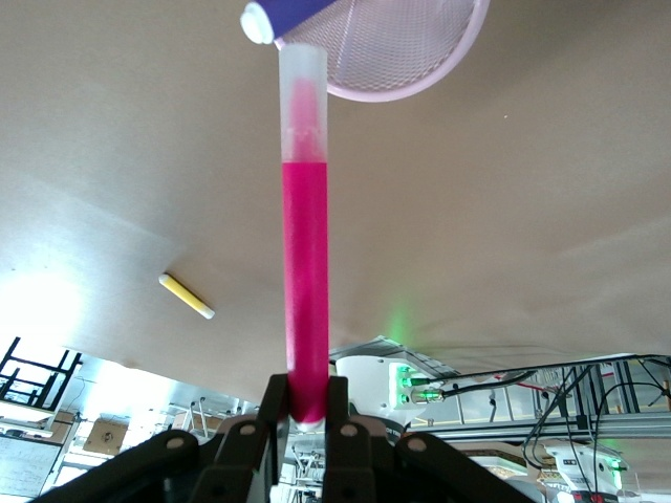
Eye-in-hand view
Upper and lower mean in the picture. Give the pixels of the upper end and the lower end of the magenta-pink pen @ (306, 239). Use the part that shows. (302, 44) and (310, 429)
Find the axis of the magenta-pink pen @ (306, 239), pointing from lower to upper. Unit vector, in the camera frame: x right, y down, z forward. (-0.01, -0.98, -0.19)
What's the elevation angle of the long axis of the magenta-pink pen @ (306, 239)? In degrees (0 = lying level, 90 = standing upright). 46 deg
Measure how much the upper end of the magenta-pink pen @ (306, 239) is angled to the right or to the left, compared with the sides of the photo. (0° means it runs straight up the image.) 1 deg to the left
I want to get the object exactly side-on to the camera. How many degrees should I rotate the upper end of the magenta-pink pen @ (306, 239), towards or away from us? turn it 11 deg away from us
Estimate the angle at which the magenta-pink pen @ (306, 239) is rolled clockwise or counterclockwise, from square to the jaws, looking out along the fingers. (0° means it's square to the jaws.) 0 deg
